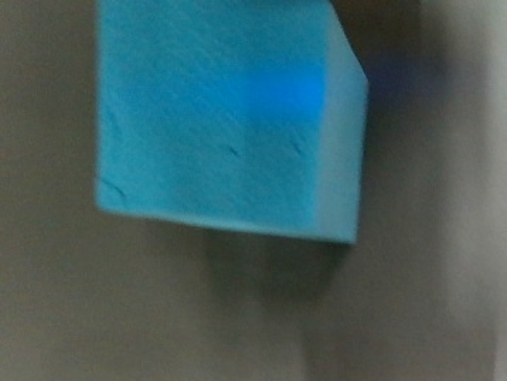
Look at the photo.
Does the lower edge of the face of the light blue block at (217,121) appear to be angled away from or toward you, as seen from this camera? Toward me.
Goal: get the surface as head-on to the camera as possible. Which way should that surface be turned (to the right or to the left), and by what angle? Turn it 22° to the right.
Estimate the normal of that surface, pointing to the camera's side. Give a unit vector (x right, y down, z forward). (-0.33, -0.13, -0.94)
